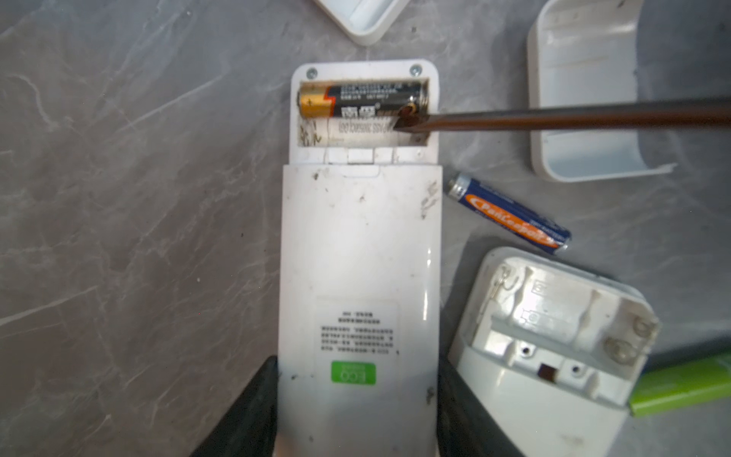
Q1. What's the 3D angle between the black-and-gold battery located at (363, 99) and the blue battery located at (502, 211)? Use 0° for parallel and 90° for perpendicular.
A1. 27 degrees

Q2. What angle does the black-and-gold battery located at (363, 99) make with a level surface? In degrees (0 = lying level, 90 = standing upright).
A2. 3 degrees

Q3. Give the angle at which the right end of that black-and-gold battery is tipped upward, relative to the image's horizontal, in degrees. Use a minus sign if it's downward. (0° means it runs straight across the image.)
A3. 1

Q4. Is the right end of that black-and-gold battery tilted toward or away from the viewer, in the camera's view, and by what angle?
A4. Toward the viewer by 7 degrees

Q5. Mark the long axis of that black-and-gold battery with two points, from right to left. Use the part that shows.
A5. (428, 98) and (298, 100)

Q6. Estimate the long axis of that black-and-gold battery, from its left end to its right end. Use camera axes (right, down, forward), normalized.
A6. x=0.99, y=0.05, z=-0.10

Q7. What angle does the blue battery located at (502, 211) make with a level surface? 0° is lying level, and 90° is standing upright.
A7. 2 degrees

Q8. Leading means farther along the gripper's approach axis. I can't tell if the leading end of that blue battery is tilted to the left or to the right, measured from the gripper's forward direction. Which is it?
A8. To the left

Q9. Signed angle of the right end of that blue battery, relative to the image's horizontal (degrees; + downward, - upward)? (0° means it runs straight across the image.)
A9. 30

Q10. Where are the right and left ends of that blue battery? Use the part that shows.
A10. (566, 247) and (449, 180)

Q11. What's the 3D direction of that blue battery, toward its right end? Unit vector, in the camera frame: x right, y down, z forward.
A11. x=0.87, y=0.49, z=-0.05

